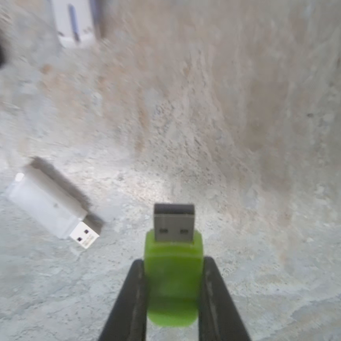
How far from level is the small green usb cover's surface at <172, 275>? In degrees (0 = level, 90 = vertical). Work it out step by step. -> Normal (right, down, forward): (-0.04, 0.27, -0.96)
Up: (-0.05, 0.41, -0.91)
Result: 9 deg
